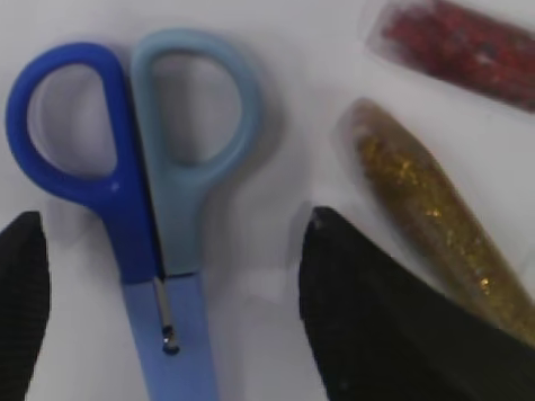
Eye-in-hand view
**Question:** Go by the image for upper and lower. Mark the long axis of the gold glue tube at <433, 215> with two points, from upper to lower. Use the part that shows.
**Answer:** <352, 104> and <528, 349>

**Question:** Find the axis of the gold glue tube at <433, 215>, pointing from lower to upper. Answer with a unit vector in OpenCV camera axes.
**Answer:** (-0.57, -0.74, -0.37)

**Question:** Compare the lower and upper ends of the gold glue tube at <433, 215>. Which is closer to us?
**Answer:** upper

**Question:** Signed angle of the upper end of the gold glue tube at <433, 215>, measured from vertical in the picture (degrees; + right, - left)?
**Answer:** -36

